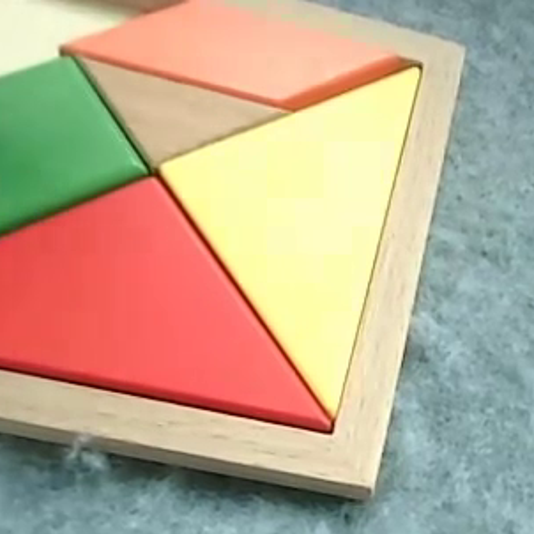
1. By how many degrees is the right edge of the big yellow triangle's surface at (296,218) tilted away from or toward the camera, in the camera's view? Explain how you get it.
Normal (right, down, forward): [-0.03, -0.53, -0.85]
Result: 0 degrees
